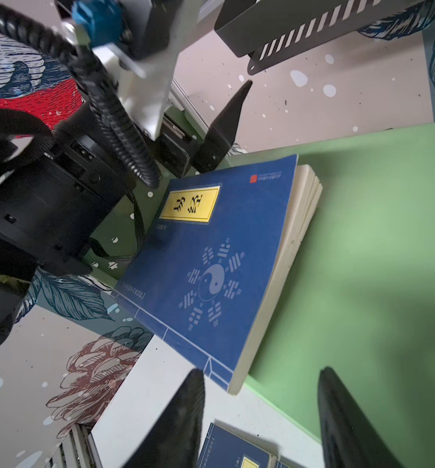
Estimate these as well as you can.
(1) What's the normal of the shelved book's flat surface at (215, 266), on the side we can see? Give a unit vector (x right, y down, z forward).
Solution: (-0.72, -0.42, -0.56)
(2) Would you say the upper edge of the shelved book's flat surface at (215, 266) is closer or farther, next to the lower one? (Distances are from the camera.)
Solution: farther
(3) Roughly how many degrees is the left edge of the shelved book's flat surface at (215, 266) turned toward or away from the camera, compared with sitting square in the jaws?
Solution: away by 39 degrees
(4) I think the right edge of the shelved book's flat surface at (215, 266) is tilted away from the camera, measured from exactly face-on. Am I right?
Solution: nope
